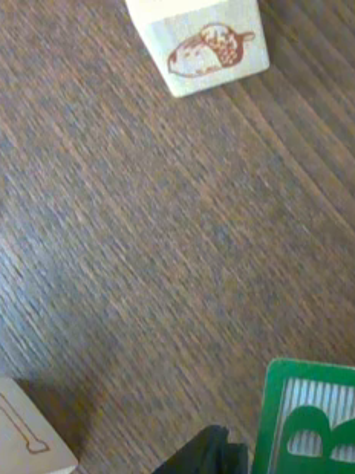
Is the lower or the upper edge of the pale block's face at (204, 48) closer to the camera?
the upper edge
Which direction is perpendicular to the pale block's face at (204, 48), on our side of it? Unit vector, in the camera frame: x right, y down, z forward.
[0.25, 0.90, -0.36]
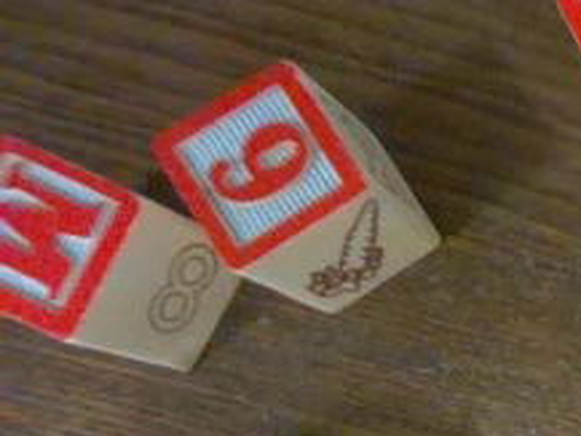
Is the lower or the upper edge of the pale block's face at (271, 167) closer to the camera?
the lower edge
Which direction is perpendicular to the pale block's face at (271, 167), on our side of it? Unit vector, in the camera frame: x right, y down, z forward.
[-0.49, -0.32, -0.81]
